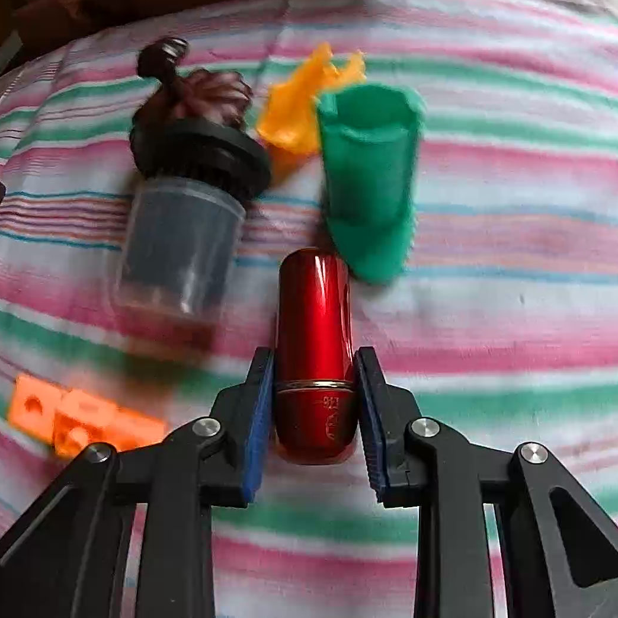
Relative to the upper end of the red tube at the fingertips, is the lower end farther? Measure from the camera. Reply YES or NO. NO
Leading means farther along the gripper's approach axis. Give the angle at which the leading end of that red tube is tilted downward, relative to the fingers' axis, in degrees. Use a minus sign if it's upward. -48
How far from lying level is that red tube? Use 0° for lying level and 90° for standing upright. 4°
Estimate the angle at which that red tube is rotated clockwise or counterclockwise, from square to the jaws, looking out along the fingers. CCW by 1°
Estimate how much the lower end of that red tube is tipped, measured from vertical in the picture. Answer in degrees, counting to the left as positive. -1
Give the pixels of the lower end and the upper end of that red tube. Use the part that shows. (316, 463) and (312, 248)
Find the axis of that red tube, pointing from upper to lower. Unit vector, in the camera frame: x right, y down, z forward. [0.01, 0.94, -0.34]
